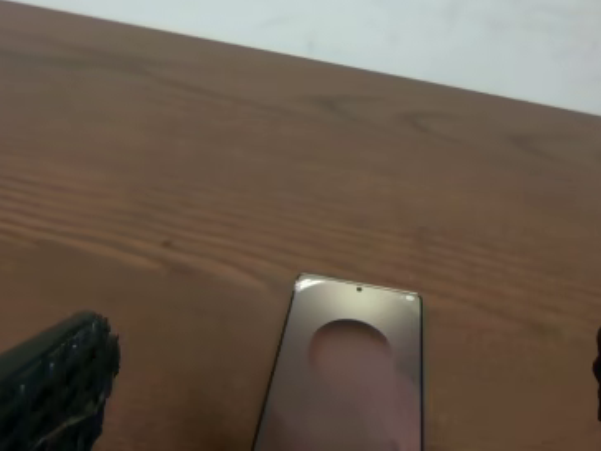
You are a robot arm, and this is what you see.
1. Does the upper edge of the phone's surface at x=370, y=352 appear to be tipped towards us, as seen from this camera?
No.
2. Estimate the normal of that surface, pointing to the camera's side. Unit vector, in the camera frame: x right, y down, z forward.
(0.09, -0.73, -0.68)
